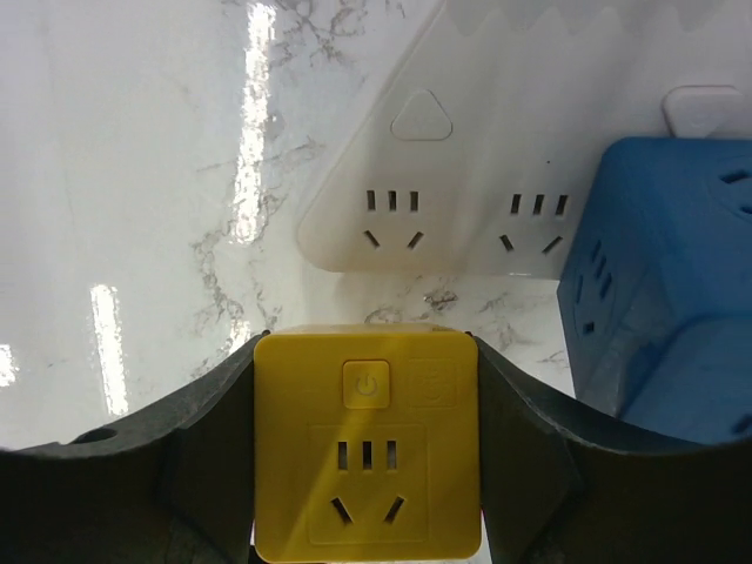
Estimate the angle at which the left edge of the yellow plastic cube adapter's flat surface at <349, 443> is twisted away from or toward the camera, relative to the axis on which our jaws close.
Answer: 1 degree away
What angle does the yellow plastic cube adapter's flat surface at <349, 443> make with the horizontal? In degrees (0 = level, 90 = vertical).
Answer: 41 degrees
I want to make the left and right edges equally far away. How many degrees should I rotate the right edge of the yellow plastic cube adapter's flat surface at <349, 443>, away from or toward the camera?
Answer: turn it 4 degrees away from the camera
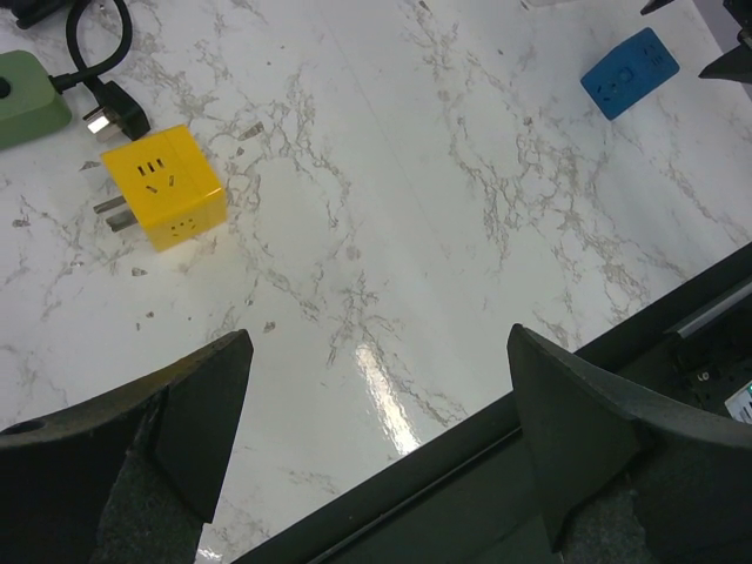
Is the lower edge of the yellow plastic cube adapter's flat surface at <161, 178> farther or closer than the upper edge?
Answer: closer
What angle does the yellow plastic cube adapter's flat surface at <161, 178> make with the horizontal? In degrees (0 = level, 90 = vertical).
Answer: 0 degrees
